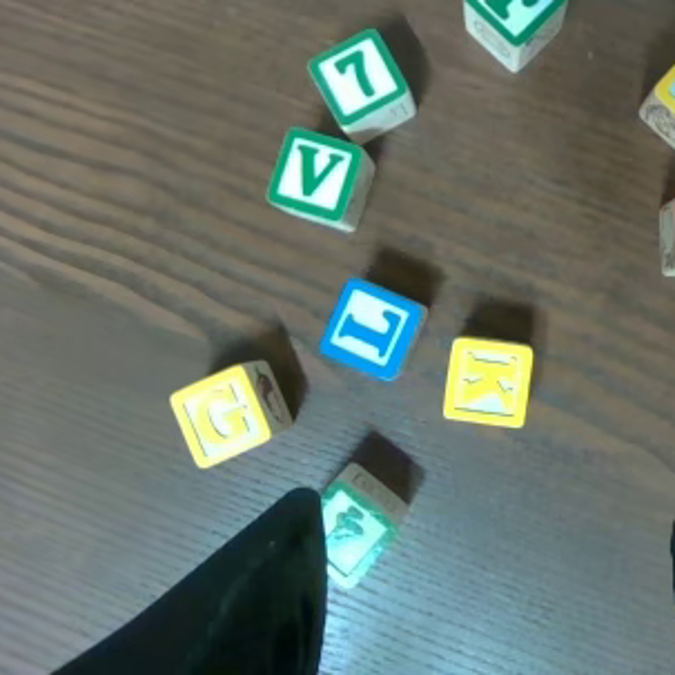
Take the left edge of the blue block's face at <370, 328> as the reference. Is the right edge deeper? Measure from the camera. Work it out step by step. Normal (right, down, forward): x=-0.21, y=0.02, z=-0.98
Result: nope
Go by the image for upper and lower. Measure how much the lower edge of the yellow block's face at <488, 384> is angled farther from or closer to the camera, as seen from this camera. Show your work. Normal (right, down, forward): x=-0.22, y=0.04, z=-0.97
Result: farther from the camera by 6 degrees
